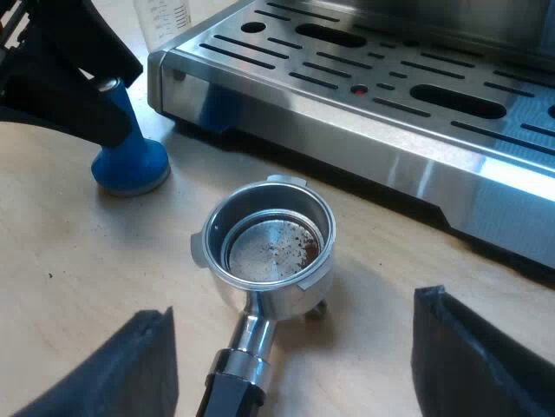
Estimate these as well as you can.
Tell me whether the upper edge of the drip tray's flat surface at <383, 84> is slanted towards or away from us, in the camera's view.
Away.

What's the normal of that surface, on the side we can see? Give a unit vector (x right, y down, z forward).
(-0.08, -0.72, -0.69)

